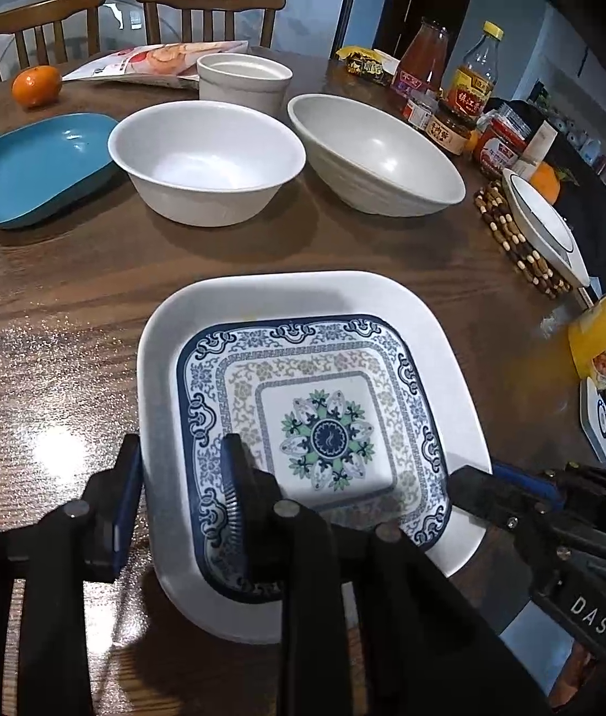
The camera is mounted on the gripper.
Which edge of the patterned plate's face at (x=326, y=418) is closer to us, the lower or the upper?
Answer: lower
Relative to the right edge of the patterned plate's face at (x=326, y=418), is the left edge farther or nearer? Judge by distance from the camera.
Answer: nearer
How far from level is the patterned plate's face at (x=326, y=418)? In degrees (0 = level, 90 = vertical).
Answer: 4 deg
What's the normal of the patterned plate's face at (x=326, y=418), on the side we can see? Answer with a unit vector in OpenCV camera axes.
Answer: [0.27, -0.46, -0.84]
